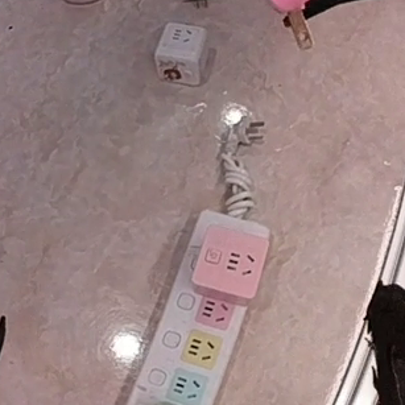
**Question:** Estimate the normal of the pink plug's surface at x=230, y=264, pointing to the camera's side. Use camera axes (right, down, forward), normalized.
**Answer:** [-0.03, -0.34, -0.94]

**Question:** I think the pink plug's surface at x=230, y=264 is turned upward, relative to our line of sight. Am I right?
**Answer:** Yes

